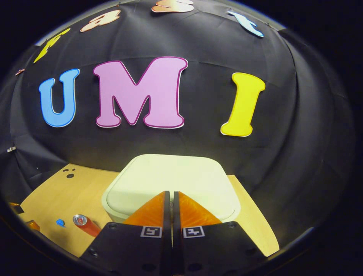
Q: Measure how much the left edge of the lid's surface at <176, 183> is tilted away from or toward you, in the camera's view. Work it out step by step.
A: Normal (right, down, forward): (0.07, -0.95, -0.29)
Result: 6 deg toward.
